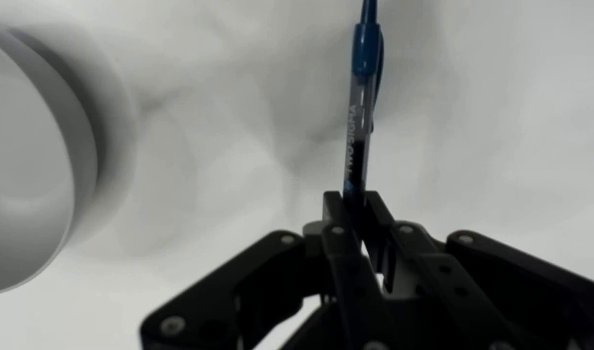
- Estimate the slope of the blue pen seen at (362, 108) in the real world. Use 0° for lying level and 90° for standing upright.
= 7 deg
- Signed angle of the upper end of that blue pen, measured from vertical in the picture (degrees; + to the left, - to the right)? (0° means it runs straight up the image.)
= -6
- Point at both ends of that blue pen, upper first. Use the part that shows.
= (373, 0) and (352, 204)
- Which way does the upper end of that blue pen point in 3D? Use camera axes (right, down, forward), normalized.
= x=0.06, y=-0.98, z=-0.21
